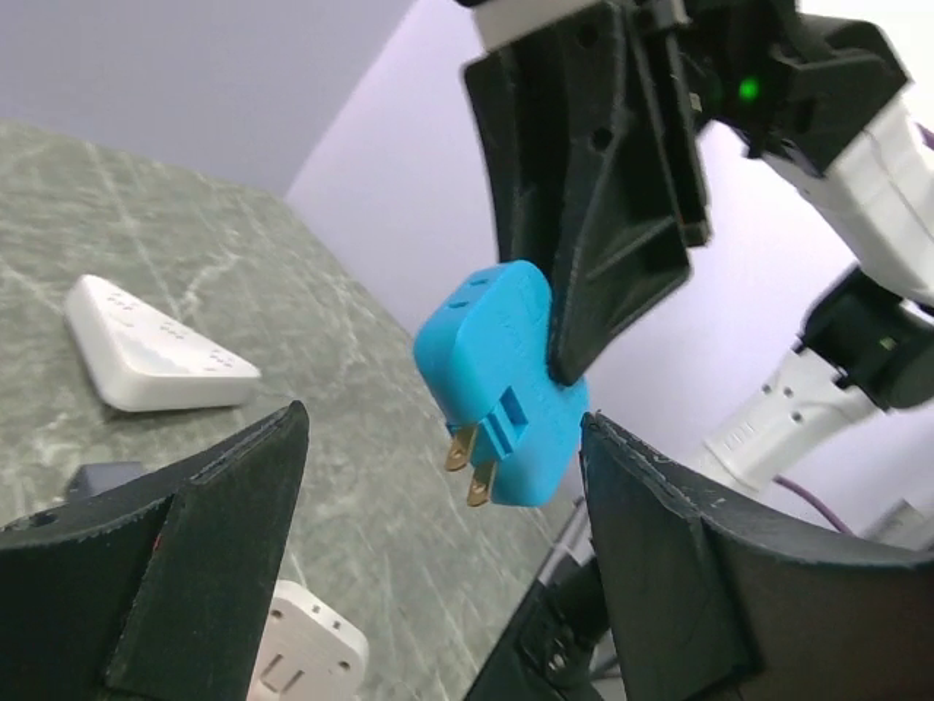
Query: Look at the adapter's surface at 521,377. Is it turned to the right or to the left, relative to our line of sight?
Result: right
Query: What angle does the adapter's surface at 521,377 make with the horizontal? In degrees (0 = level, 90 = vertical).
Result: 42°
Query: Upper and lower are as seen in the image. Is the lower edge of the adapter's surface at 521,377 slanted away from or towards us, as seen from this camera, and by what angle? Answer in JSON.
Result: {"direction": "towards", "degrees": 7}
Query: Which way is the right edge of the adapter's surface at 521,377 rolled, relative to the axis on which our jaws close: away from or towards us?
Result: away
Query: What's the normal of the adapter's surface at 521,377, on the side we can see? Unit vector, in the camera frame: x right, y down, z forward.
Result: (0.77, -0.10, -0.63)
